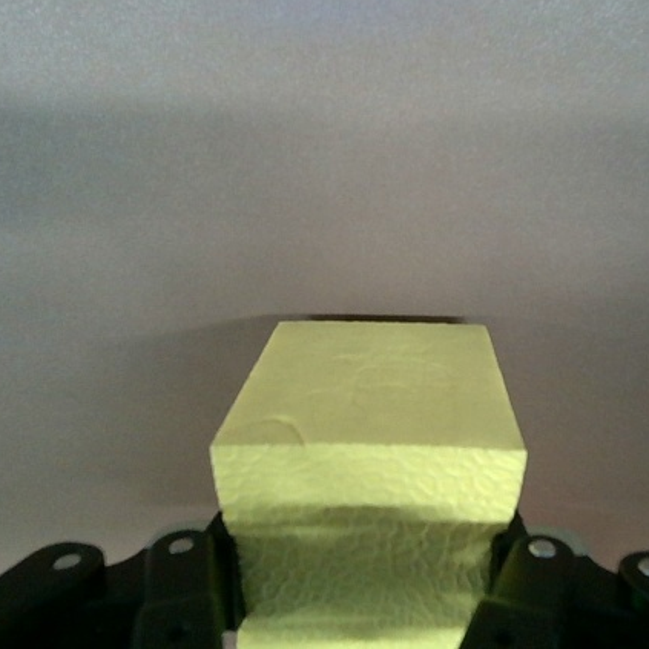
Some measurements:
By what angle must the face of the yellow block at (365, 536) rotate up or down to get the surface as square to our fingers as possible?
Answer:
Turn it 13 deg up.
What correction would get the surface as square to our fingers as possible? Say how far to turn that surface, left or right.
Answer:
Turn it 2 deg left.
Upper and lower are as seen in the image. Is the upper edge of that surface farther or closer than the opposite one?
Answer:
Closer.
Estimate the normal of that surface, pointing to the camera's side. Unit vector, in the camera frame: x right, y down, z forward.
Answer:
x=-0.10, y=0.37, z=-0.92
